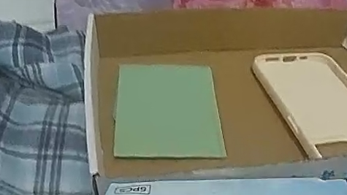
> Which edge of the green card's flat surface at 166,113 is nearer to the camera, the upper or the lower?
Lower
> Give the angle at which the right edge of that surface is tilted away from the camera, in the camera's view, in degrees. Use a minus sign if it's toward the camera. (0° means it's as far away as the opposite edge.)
5
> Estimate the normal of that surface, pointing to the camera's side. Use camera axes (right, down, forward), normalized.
(0.08, -0.75, -0.65)
